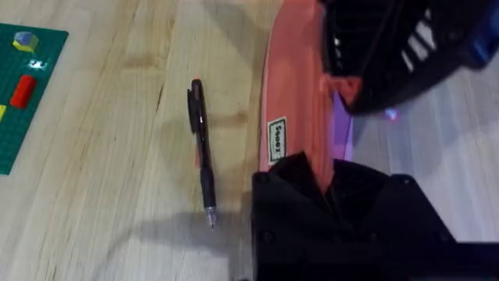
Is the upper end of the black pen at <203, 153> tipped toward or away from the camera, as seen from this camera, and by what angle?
away from the camera by 21°

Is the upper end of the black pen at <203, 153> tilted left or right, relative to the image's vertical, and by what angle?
left by 8°

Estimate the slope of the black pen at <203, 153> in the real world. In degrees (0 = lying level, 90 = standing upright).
1°

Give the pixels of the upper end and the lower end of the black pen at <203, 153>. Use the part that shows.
<193, 79> and <214, 228>

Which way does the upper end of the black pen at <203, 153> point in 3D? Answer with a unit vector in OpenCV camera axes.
x=-0.19, y=-0.92, z=0.35

